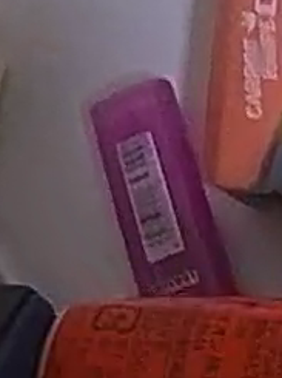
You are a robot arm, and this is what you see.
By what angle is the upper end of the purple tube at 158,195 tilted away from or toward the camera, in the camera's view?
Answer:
away by 21°
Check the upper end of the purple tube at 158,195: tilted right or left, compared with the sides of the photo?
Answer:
left
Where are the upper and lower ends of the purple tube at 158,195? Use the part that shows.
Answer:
127,82 and 191,306
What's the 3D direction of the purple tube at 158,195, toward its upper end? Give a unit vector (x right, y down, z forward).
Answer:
x=-0.24, y=-0.90, z=0.37
